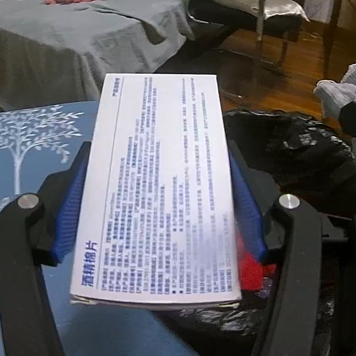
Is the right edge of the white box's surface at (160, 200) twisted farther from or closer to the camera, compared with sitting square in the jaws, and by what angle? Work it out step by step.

Normal (right, down, forward): x=0.07, y=-0.43, z=-0.90
Line between the fingertips: x=1.00, y=-0.01, z=0.08
Result: 0 degrees

